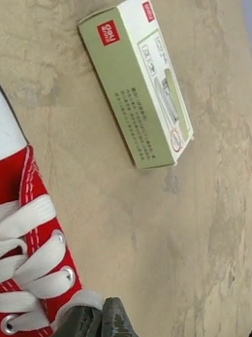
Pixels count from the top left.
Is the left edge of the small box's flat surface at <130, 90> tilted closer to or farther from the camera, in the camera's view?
Farther from the camera.
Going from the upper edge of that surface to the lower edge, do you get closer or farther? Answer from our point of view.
Farther.
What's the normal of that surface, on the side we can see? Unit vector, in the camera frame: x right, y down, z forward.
x=-0.40, y=0.48, z=-0.78
